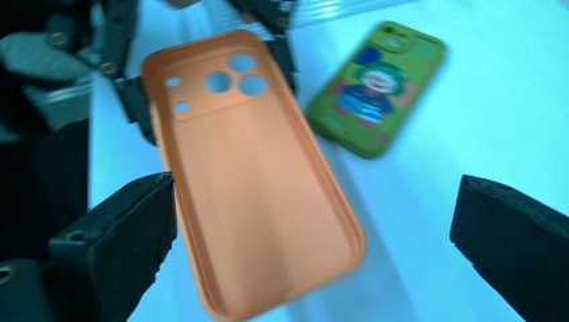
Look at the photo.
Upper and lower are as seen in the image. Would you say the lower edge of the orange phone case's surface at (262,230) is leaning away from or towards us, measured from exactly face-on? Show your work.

Normal (right, down, forward): (0.02, -0.37, -0.93)
Result: towards us

